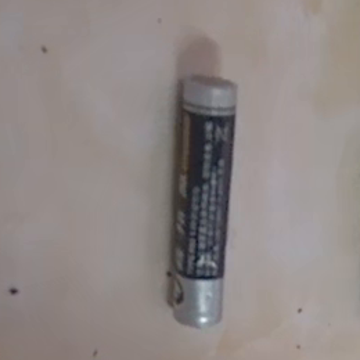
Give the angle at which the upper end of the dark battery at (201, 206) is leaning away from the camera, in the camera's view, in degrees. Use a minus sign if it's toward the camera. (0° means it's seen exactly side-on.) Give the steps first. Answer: Ends: upper (209, 77); lower (194, 326)
Axis, lower to upper (right, down, forward): x=0.07, y=-0.97, z=-0.24
Result: -15
